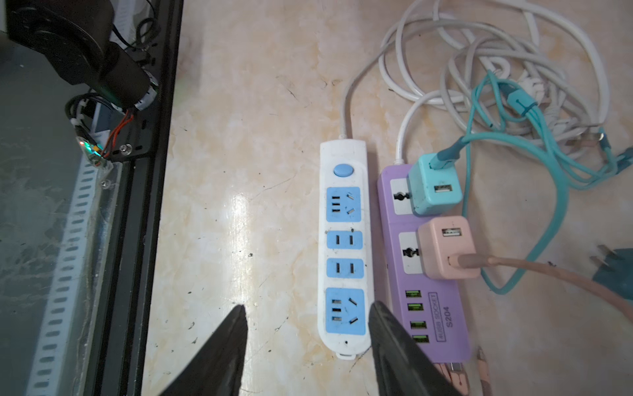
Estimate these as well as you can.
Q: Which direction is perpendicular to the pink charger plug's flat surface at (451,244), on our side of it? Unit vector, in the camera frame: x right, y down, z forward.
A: [-0.18, -0.27, -0.94]
